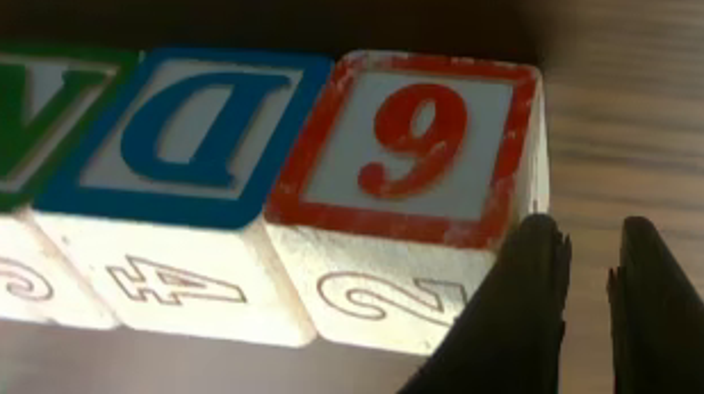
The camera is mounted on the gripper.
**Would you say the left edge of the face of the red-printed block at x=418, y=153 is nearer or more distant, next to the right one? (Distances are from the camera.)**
More distant

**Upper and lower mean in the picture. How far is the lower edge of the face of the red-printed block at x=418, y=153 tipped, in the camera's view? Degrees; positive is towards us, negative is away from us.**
32

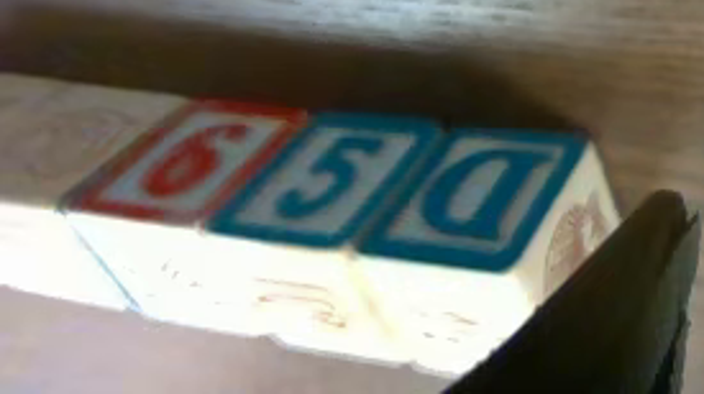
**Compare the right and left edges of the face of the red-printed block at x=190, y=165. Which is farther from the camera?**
Left

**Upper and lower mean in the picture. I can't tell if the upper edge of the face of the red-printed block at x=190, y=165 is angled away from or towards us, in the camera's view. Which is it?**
Away

